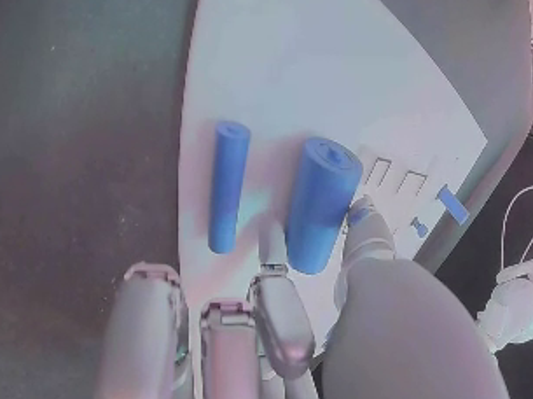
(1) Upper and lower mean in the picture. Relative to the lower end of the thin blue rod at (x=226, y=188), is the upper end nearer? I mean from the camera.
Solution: yes
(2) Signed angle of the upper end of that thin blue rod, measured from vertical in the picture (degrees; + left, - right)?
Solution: -7
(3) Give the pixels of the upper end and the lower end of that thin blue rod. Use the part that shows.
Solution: (x=235, y=122) and (x=220, y=253)
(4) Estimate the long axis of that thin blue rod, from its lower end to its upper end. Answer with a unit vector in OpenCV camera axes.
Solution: x=0.21, y=-0.85, z=-0.49
